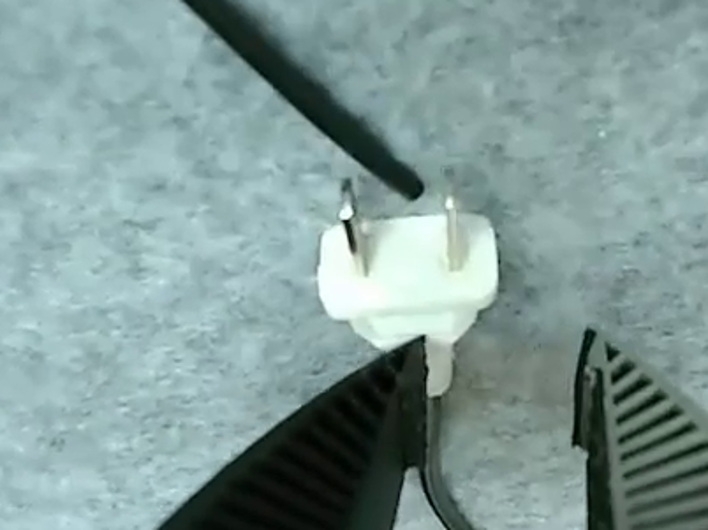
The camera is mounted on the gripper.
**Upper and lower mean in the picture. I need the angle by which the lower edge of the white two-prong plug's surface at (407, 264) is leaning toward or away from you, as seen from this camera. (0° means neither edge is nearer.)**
toward me by 4°

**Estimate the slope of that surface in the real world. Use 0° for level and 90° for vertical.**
55°

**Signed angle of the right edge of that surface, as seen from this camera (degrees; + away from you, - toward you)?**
-4

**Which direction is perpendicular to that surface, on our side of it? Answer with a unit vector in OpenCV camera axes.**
x=-0.13, y=-0.07, z=-0.99

